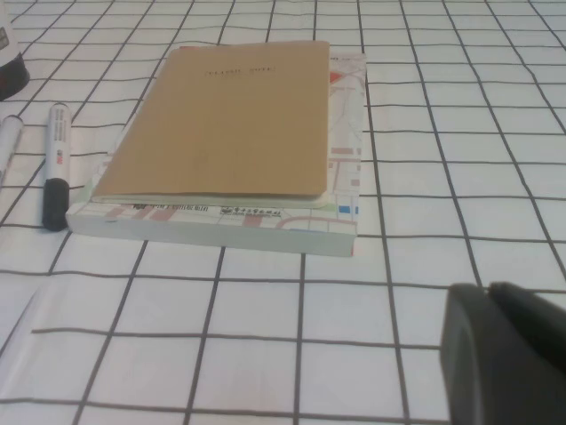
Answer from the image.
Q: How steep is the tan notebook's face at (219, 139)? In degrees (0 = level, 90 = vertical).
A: 2 degrees
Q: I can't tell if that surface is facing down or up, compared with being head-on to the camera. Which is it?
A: up
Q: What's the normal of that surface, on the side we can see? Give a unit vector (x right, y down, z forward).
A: (-0.05, -0.75, -0.66)
